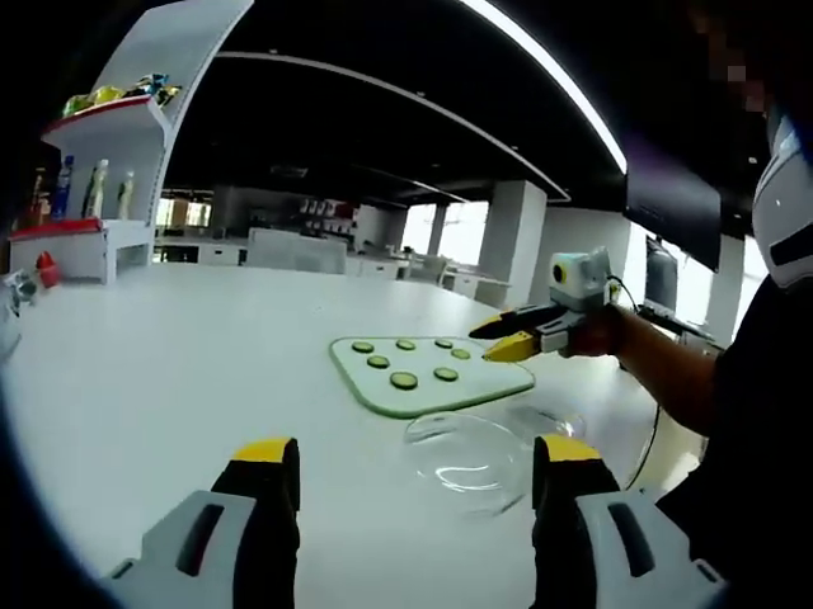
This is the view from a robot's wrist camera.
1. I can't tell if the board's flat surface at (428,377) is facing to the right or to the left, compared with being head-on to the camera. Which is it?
right
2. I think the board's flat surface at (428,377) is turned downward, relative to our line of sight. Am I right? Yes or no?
no
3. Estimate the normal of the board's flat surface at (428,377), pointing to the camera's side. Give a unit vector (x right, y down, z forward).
[0.19, -0.96, -0.19]
